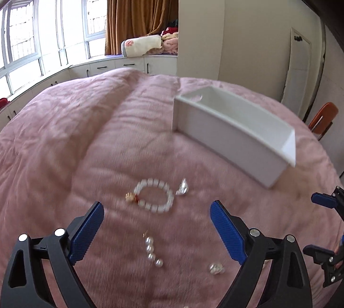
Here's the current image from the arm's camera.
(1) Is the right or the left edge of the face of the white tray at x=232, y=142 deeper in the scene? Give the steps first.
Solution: Normal (right, down, forward): x=-0.66, y=0.59, z=-0.47
Result: left
